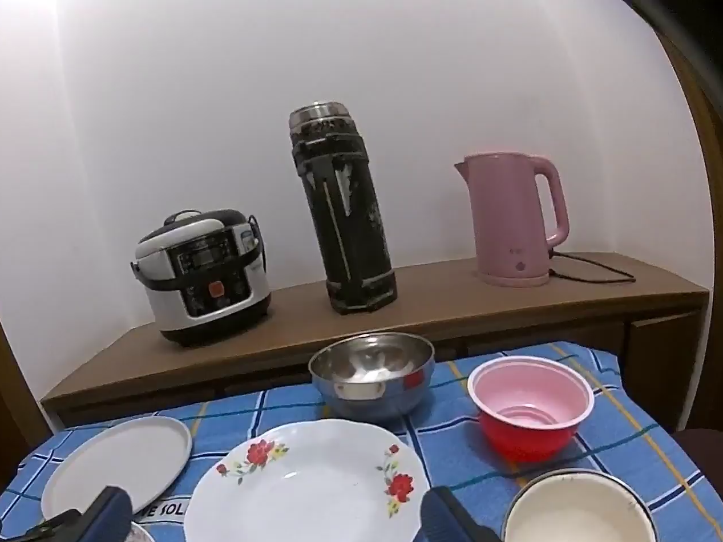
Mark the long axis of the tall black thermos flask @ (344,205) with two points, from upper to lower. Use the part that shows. (317,102) and (364,312)
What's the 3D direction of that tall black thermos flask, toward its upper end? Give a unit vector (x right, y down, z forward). (-0.15, -0.98, -0.16)
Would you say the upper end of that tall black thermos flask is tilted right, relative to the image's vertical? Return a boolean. False
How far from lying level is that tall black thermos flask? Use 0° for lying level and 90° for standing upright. 89°
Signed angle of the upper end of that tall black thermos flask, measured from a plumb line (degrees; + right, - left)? 1
